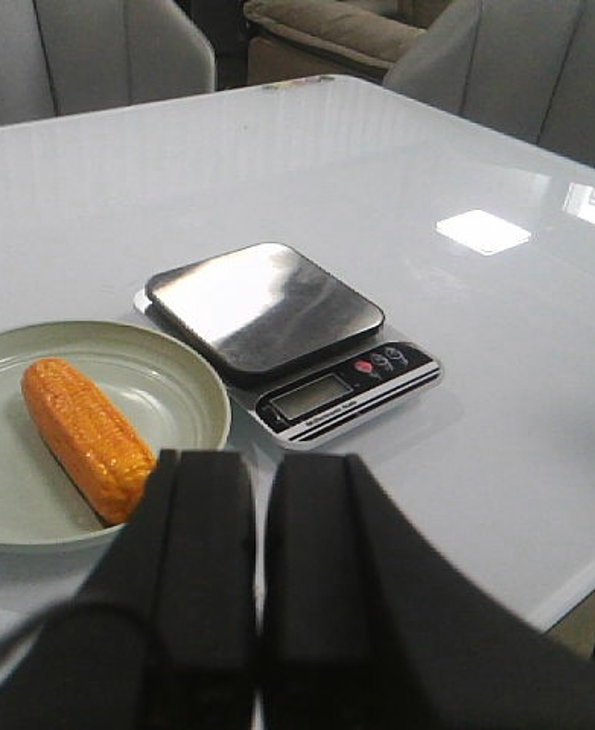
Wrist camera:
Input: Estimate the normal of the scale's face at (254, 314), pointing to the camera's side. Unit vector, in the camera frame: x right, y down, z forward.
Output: x=0.11, y=-0.79, z=-0.60
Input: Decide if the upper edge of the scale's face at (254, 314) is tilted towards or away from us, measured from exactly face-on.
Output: away from us
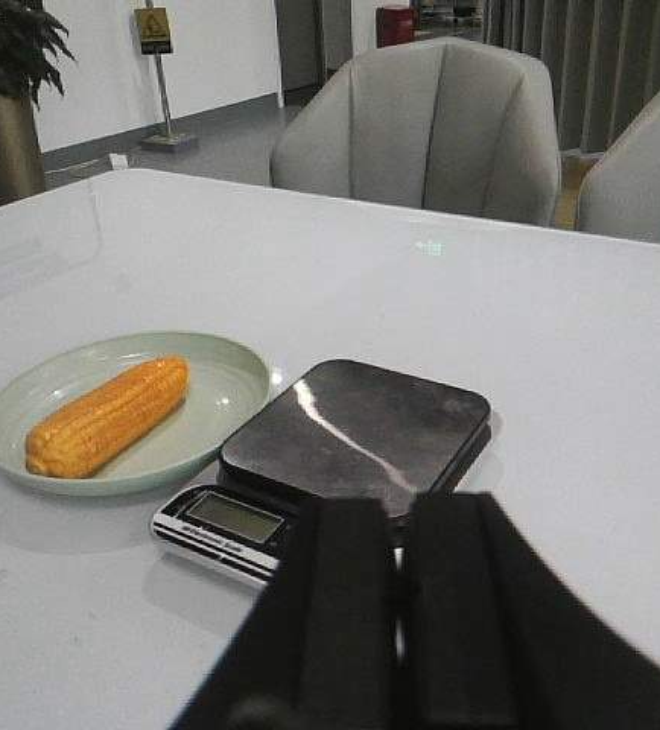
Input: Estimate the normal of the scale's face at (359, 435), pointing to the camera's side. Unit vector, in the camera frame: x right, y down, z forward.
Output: x=-0.05, y=-0.86, z=-0.51
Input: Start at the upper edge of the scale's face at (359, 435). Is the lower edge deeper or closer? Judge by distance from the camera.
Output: closer
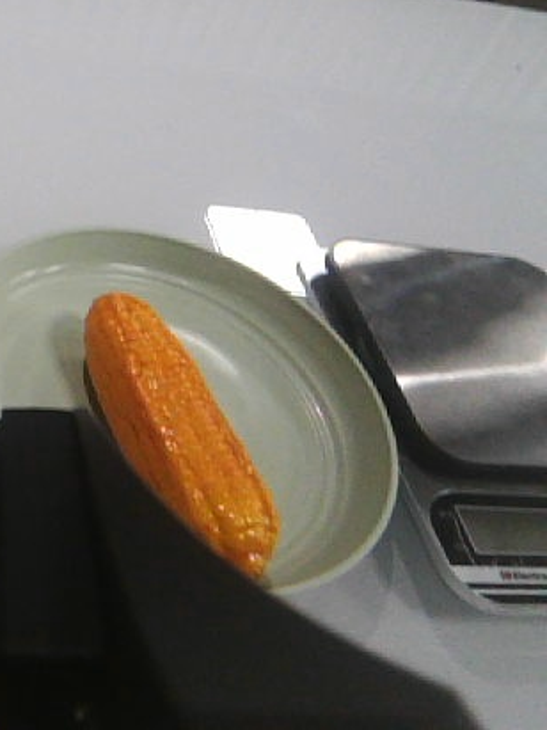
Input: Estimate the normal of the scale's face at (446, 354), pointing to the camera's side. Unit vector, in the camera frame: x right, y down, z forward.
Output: x=0.42, y=-0.63, z=-0.65
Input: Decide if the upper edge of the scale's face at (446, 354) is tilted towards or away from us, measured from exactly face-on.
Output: away from us
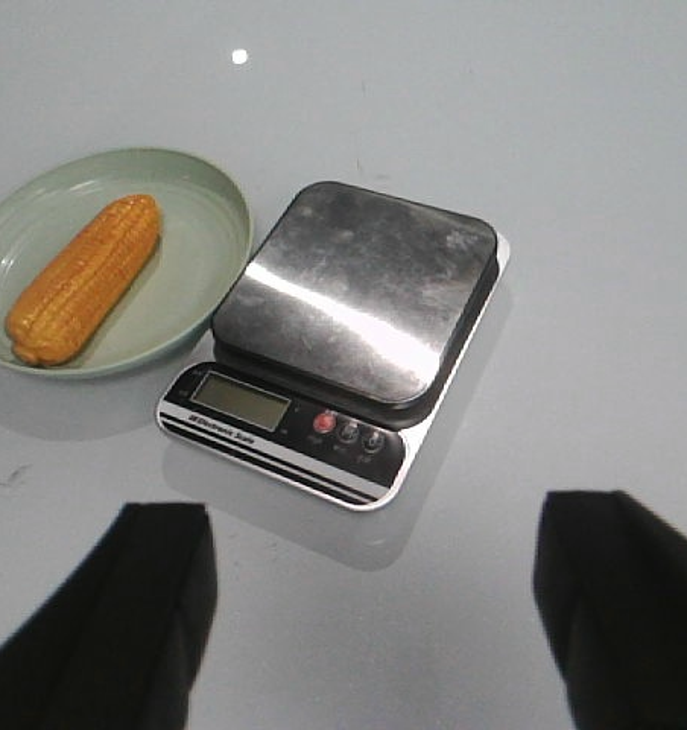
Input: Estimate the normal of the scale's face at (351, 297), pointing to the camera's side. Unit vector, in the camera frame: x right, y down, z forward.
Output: x=-0.11, y=-0.55, z=-0.83
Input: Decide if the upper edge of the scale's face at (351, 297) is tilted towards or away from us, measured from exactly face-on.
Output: away from us
